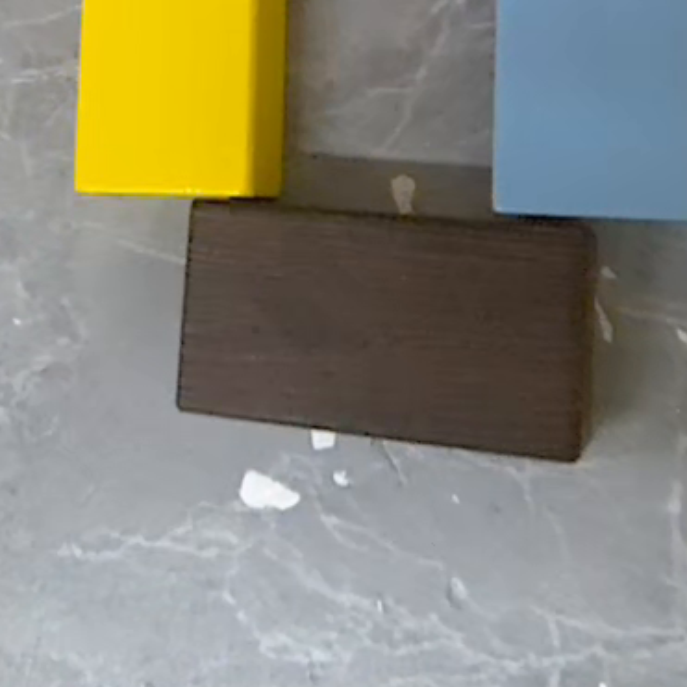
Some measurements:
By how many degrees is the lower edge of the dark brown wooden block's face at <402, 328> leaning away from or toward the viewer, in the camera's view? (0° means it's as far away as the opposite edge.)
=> 4 degrees away
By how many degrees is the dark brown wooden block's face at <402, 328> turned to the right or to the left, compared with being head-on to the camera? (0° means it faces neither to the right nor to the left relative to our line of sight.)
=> 12 degrees left
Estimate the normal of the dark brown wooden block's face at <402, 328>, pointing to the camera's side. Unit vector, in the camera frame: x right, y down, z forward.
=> x=-0.25, y=0.08, z=-0.96
